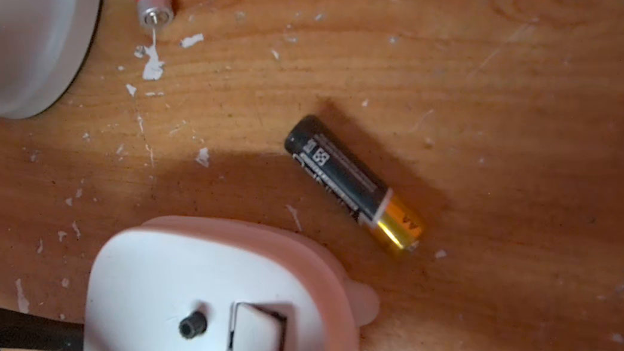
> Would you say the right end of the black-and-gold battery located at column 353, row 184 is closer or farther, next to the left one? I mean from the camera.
Closer
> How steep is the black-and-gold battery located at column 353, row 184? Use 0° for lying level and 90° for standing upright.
0°
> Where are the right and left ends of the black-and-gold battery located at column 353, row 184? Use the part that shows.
column 416, row 246 and column 294, row 126
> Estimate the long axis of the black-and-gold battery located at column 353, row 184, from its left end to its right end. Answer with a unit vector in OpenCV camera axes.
(0.70, 0.68, -0.22)
